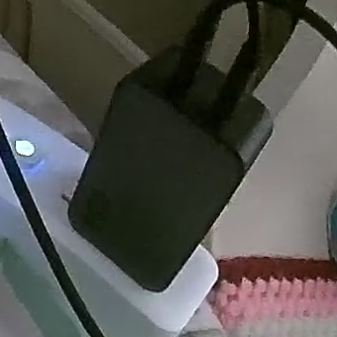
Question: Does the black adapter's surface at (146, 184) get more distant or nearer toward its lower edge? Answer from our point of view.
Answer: More distant.

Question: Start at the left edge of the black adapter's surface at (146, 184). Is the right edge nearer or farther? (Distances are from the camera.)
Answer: Nearer.

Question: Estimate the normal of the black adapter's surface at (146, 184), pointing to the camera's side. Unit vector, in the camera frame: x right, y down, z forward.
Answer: x=-0.40, y=0.43, z=-0.81

